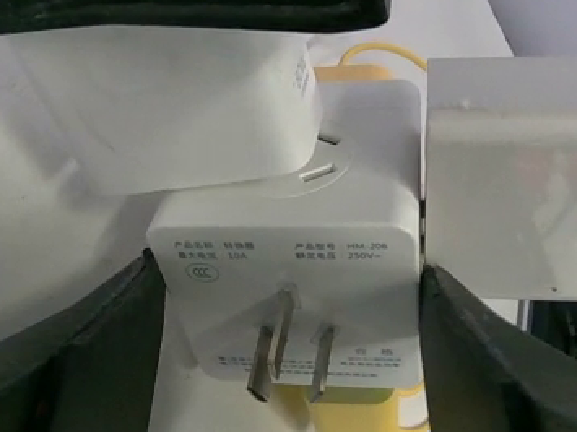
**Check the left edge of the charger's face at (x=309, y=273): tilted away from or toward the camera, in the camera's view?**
Away.

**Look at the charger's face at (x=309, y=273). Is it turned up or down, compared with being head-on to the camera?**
Down.

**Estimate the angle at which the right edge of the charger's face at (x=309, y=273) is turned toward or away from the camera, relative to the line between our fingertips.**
5 deg toward.

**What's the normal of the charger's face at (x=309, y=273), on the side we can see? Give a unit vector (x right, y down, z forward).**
x=-0.14, y=0.65, z=-0.75

